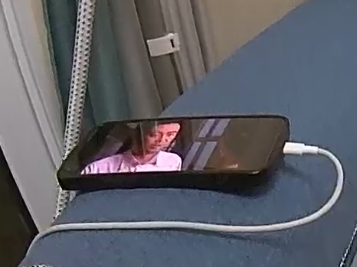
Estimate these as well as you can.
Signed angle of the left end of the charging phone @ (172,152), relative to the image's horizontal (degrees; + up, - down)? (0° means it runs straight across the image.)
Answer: -1
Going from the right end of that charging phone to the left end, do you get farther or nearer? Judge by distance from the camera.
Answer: Farther.
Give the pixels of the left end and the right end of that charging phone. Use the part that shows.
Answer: (57,158) and (288,152)
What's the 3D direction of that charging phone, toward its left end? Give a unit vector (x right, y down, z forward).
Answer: x=-0.92, y=-0.01, z=0.39
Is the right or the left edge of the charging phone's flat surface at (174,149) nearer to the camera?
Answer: The right edge.
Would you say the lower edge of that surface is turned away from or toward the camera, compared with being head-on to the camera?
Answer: Toward the camera.
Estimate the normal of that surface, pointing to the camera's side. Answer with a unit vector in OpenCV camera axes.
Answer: x=-0.20, y=-0.86, z=-0.47
